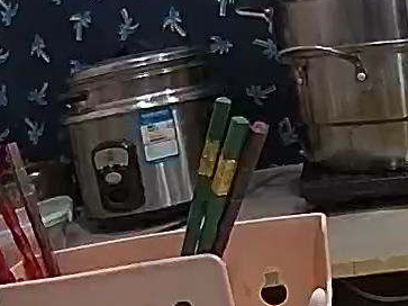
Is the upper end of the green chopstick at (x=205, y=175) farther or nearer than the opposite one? nearer
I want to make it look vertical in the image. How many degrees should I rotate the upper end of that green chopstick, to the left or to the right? turn it 13° left
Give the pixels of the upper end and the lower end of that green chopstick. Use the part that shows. (x=225, y=96) and (x=187, y=255)
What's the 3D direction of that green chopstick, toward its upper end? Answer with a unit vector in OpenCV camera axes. (0.20, -0.94, -0.29)
